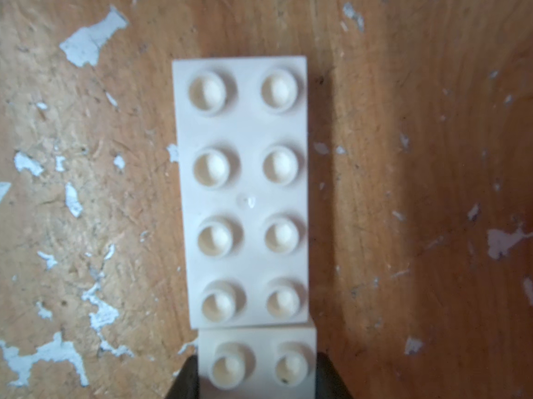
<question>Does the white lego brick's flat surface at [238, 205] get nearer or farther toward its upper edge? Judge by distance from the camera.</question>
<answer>Nearer.</answer>
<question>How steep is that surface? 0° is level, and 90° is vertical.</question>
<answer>4 degrees.</answer>
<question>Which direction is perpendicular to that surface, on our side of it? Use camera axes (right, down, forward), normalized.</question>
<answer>(0.14, 0.16, -0.98)</answer>
